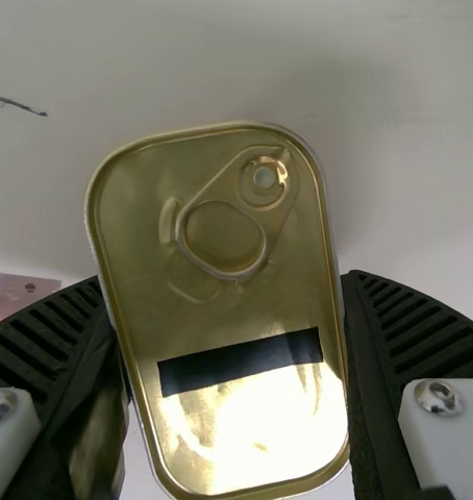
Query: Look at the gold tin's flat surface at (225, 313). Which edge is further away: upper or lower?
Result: Lower
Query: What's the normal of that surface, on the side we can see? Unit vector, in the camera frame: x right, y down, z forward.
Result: (0.03, 0.13, -0.99)
